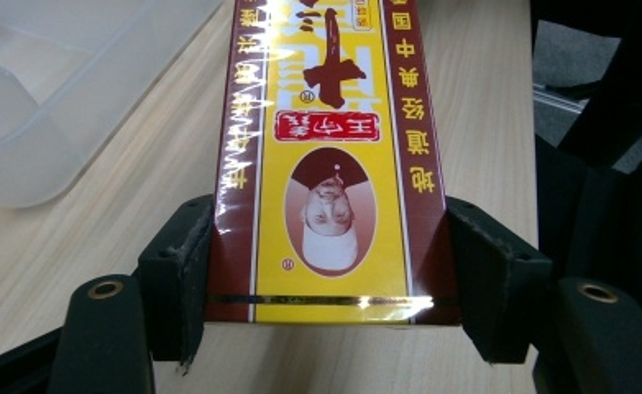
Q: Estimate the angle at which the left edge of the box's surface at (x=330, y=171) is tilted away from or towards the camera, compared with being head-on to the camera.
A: Towards by 6°.
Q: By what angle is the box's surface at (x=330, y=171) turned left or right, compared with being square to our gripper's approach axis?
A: 0°.
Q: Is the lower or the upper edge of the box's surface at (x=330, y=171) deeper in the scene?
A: Upper.
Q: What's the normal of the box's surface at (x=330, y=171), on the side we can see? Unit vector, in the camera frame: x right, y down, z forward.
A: (0.07, -0.35, -0.94)
